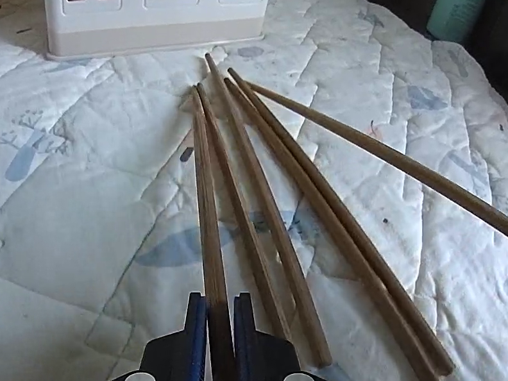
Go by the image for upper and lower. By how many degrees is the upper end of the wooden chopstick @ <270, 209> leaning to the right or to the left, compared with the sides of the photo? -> left by 21°
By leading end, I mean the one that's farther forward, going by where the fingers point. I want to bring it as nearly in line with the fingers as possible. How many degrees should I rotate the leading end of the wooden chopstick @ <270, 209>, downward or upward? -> turn it down by 36°
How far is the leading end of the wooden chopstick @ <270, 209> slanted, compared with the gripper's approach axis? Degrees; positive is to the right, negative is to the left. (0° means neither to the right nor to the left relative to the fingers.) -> -15
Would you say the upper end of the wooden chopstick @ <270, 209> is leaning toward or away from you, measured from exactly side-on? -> away
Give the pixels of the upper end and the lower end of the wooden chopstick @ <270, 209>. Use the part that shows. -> <208, 53> and <326, 366>
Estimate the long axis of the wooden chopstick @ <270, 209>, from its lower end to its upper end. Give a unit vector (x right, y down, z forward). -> (-0.27, -0.74, 0.62)
